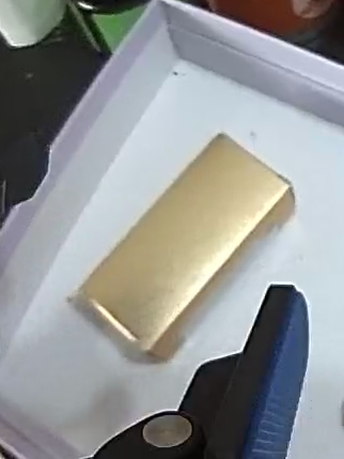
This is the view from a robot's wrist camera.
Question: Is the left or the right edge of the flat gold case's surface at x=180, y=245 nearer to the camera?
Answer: Right.

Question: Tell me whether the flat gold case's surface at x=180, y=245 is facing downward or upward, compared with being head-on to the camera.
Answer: Up.

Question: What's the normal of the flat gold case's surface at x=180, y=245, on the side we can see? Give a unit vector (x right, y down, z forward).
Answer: x=-0.24, y=-0.29, z=-0.93

